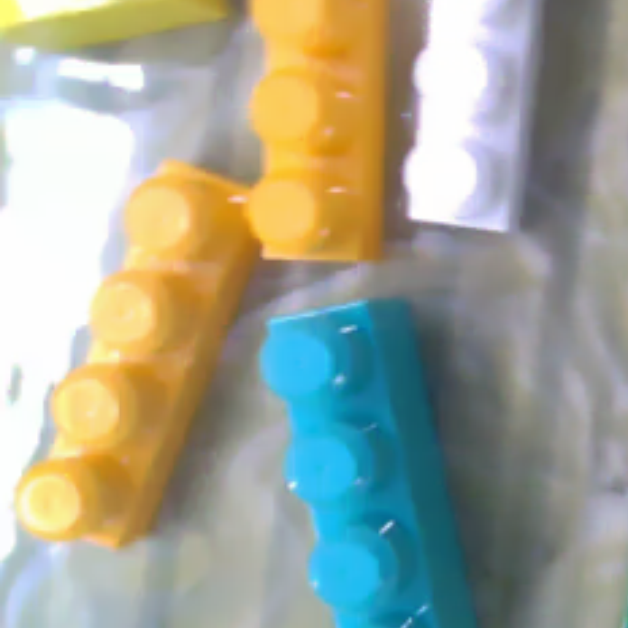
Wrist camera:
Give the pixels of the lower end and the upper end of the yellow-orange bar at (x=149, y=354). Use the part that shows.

(x=83, y=546) and (x=212, y=173)

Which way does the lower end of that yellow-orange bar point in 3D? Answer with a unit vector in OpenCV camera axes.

[-0.30, 0.94, 0.19]

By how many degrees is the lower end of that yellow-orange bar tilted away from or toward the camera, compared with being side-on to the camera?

away by 14 degrees

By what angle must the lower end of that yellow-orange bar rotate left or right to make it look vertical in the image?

turn it right by 19 degrees

